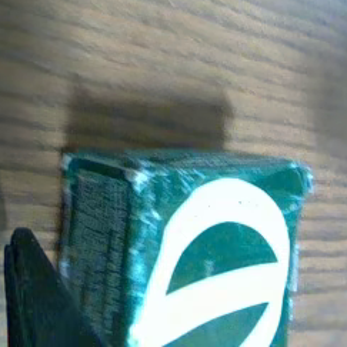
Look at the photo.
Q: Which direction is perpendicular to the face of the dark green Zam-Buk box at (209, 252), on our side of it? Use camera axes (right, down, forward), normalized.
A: (0.76, 0.16, -0.62)
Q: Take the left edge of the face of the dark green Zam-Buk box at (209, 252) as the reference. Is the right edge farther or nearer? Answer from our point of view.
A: Farther.
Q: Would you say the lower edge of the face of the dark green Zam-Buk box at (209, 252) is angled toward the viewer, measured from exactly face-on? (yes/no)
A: No.
